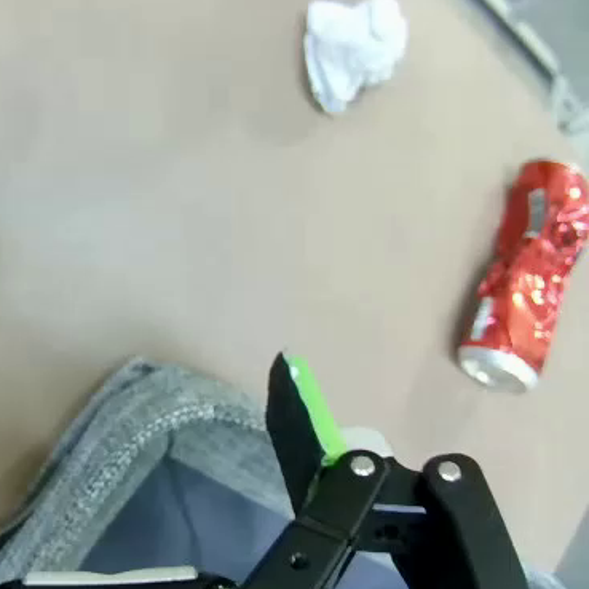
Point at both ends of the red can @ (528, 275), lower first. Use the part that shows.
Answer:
(493, 388) and (552, 160)
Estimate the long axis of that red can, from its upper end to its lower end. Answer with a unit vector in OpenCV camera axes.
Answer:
(-0.41, 0.87, -0.28)
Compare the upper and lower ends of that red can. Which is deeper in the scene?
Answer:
Upper.
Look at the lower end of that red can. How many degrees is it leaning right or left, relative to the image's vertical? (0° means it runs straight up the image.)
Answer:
14 degrees left.
